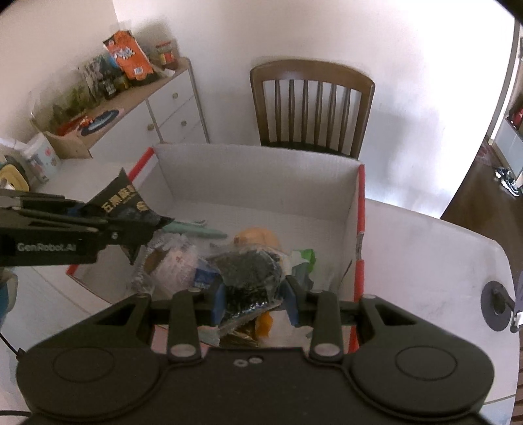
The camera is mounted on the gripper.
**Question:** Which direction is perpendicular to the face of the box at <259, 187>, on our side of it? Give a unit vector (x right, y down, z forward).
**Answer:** (-0.25, 0.74, -0.62)

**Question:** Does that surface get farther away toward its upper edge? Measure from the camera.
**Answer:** no

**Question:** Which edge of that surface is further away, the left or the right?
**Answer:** the left edge

